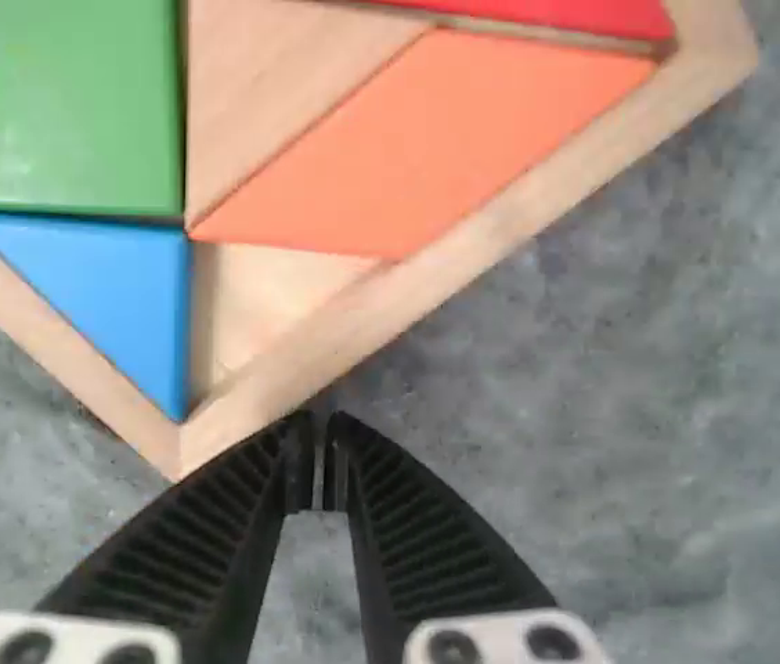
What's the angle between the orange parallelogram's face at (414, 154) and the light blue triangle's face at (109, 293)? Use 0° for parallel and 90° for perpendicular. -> 3°
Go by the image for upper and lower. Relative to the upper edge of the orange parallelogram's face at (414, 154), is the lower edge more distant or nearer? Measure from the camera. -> more distant
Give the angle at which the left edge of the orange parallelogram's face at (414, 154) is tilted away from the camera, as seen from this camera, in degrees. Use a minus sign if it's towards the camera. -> -9
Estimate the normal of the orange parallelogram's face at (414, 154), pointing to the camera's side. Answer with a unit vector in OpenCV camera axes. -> x=0.13, y=0.40, z=-0.91
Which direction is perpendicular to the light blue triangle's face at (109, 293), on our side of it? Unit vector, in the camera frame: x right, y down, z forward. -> x=0.09, y=0.37, z=-0.92
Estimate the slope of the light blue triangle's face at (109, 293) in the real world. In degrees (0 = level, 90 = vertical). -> 3°
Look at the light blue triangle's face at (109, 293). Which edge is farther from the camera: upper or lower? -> lower
